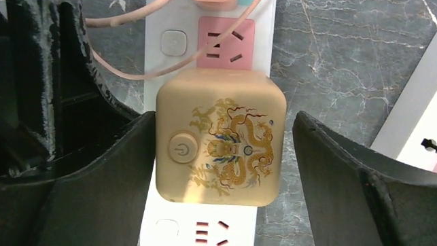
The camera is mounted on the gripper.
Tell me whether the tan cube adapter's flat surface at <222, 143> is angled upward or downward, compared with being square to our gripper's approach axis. Upward
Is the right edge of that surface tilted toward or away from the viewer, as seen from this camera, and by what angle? 0°
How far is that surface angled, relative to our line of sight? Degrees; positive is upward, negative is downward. -19
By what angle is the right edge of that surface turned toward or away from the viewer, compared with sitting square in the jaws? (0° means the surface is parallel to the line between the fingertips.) 1° away from the viewer
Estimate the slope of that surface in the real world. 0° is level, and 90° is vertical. 2°
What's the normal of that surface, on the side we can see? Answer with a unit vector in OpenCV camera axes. x=-0.01, y=0.26, z=-0.97
